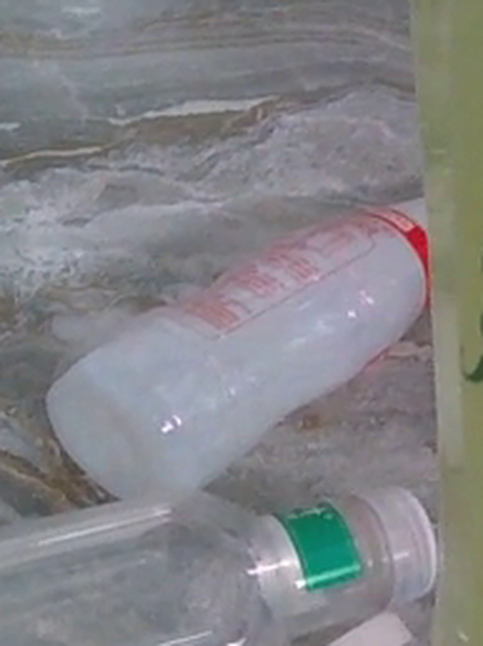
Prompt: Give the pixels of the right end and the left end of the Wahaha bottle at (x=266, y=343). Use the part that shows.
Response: (x=436, y=227) and (x=82, y=471)

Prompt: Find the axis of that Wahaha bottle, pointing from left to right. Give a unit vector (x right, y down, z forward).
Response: [0.68, -0.48, 0.55]

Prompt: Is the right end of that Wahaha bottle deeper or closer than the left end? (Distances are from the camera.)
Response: deeper

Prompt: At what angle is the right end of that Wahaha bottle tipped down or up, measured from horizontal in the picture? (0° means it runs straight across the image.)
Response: 35° up

